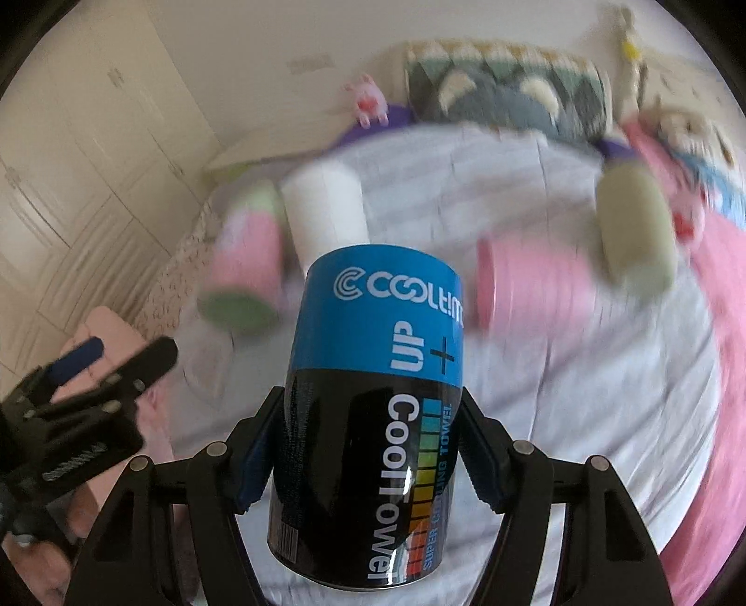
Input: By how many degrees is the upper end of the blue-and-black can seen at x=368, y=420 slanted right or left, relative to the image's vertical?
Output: 2 degrees right
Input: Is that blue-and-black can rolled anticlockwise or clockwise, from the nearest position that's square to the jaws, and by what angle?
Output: 2 degrees clockwise
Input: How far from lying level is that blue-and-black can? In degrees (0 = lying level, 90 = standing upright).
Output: 9 degrees
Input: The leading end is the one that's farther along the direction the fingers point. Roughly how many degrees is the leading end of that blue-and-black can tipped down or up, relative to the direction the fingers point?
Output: 55 degrees up
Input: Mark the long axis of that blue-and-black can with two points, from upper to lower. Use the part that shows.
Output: x=374, y=244 and x=361, y=590
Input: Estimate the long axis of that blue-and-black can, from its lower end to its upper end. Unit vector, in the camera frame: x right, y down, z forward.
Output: [0.03, -0.91, 0.40]
